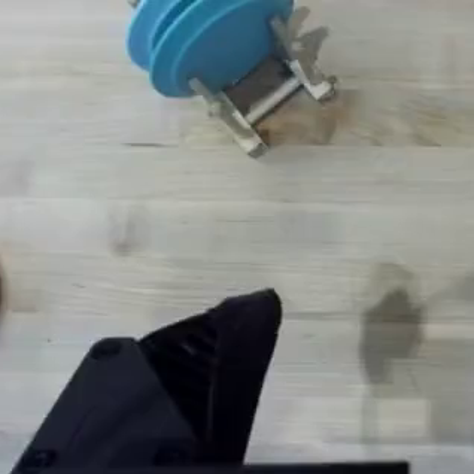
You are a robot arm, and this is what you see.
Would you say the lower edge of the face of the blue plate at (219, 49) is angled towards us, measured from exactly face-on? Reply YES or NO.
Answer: NO
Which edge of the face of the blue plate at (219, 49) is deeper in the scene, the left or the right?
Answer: The right edge
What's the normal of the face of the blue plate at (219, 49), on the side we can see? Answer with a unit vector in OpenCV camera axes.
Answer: [0.58, 0.79, -0.19]
